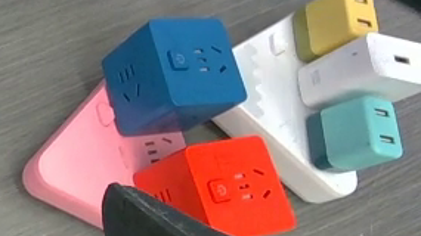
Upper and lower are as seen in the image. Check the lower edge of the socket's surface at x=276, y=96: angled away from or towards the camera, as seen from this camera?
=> towards
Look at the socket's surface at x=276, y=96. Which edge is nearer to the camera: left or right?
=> left
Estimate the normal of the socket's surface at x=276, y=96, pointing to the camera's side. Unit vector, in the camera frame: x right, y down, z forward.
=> x=0.56, y=-0.30, z=-0.77
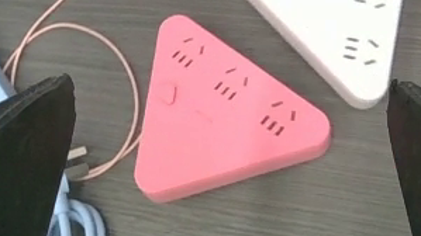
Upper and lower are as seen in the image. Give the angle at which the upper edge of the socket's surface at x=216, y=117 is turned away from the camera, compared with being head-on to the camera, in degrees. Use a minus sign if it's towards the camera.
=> 19
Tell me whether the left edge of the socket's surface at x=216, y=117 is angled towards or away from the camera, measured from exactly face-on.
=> away
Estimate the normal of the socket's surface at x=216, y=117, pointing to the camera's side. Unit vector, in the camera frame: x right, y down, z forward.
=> x=-0.16, y=-0.32, z=-0.93
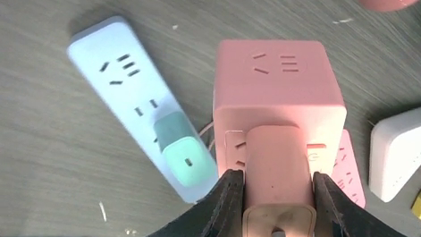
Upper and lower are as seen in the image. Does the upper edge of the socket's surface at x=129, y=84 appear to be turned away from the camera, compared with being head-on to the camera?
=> no
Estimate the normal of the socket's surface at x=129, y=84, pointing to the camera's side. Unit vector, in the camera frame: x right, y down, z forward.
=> x=0.26, y=0.44, z=-0.86
